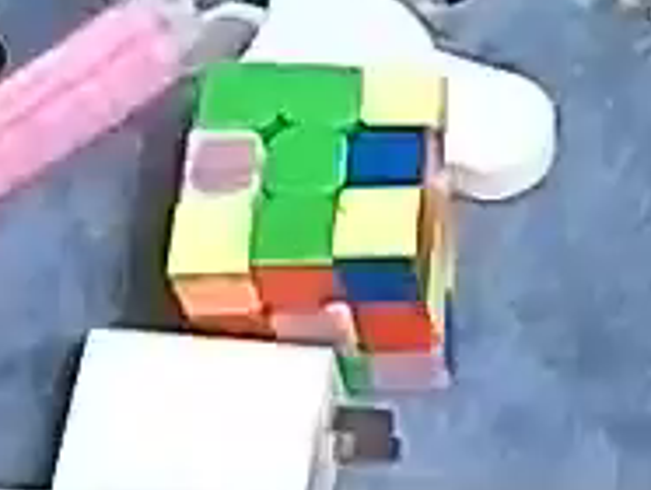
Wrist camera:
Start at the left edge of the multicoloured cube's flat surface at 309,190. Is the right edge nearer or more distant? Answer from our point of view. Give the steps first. Normal (right, down, forward): x=-0.15, y=-0.54, z=-0.83
Result: Nearer.
